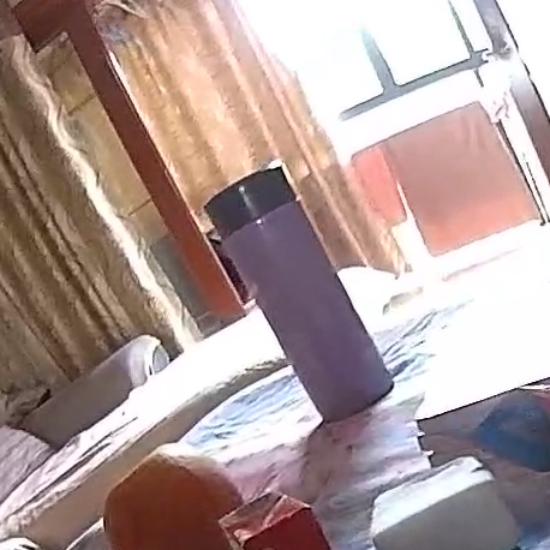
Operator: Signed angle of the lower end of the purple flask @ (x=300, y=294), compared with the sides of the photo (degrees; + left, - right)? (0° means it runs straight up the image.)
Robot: -27
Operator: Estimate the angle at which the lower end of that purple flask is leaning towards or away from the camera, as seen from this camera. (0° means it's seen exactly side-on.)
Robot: away by 3°
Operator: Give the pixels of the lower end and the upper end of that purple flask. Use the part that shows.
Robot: (x=360, y=411) and (x=243, y=179)
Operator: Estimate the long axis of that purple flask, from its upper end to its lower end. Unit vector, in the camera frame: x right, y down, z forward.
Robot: (0.46, 0.89, 0.01)
